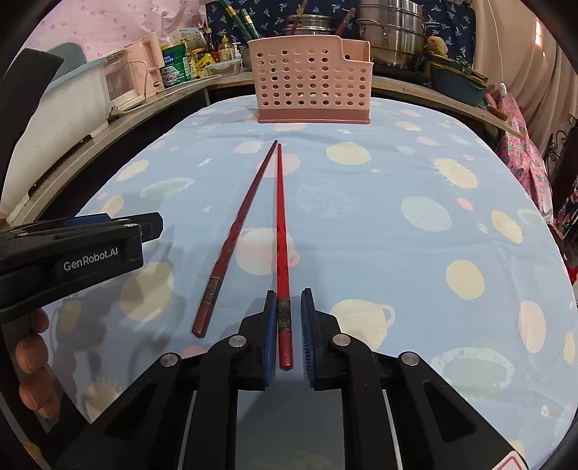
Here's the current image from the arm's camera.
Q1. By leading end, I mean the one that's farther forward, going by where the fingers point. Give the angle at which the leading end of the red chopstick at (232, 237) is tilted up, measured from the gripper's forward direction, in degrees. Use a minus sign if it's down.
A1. 35

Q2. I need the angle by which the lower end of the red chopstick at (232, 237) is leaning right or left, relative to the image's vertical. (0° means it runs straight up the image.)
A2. Left by 22 deg.

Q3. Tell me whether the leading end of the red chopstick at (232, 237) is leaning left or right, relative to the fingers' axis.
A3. Right.

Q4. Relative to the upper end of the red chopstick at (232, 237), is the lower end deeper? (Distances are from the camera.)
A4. No.

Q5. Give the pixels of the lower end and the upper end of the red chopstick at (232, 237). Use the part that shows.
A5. (196, 336) and (276, 140)

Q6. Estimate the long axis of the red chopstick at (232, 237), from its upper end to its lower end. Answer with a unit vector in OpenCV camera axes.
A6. [-0.15, 0.74, -0.66]

